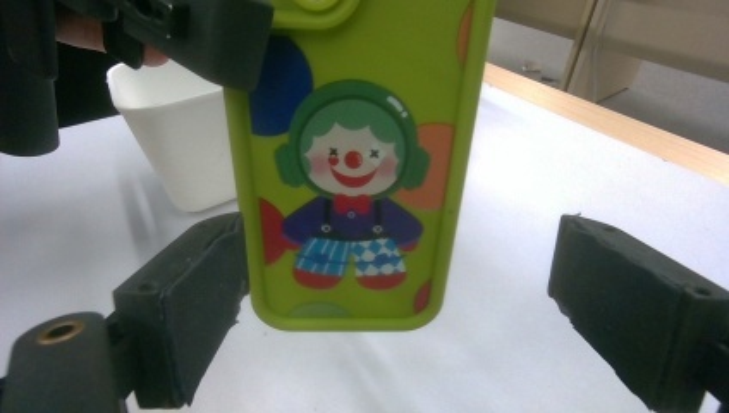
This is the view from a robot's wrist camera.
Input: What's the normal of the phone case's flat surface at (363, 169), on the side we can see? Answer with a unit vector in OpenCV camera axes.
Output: [0.03, 0.39, -0.92]
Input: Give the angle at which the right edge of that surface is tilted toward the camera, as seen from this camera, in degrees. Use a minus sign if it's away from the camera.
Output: -2
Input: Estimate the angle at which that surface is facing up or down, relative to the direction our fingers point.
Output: 5° down
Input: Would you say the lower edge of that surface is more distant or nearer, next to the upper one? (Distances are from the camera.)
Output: More distant
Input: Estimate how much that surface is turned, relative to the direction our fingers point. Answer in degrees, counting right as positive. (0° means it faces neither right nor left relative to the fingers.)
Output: 1
